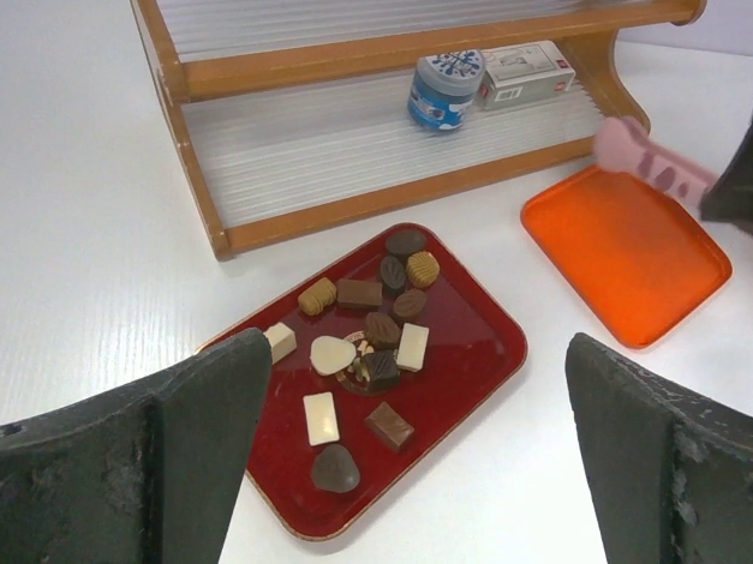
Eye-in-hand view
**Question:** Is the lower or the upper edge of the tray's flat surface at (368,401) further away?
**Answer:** Upper

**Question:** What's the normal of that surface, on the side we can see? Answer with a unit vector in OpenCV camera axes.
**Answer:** (0.15, -0.45, -0.88)

